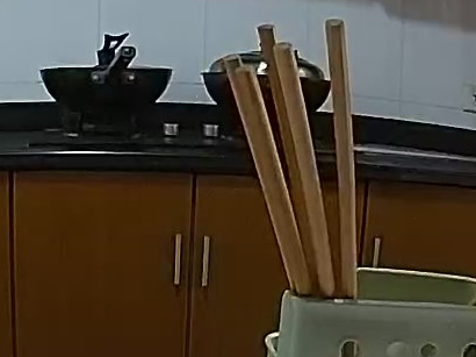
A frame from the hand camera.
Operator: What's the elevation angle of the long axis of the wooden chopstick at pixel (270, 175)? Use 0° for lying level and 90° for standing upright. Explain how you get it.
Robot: Ends: upper (234, 55); lower (303, 296)
Axis, lower to upper (right, down, forward): (-0.26, -0.85, -0.45)
Up: (0.07, -0.99, -0.09)
Result: 61 degrees
